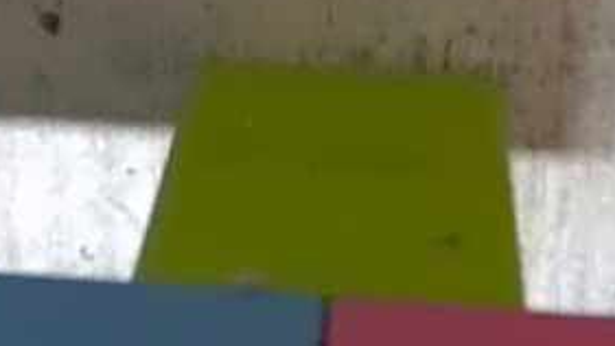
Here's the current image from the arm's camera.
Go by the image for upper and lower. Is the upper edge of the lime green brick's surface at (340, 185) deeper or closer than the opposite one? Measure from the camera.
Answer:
deeper
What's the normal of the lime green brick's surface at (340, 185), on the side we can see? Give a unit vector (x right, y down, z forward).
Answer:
[0.02, -0.81, -0.59]
